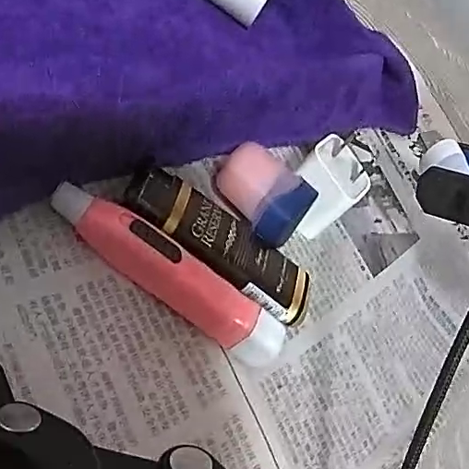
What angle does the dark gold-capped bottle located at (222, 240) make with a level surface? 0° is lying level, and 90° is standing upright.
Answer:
2 deg
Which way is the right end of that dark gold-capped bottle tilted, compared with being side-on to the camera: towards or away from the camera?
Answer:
away from the camera
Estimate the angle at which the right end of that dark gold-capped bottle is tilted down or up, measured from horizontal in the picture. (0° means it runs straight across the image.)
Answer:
down by 36 deg
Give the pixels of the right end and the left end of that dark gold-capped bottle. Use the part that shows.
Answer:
(309, 307) and (132, 176)
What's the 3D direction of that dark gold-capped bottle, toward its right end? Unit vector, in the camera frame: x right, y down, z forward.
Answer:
[0.78, 0.54, 0.31]
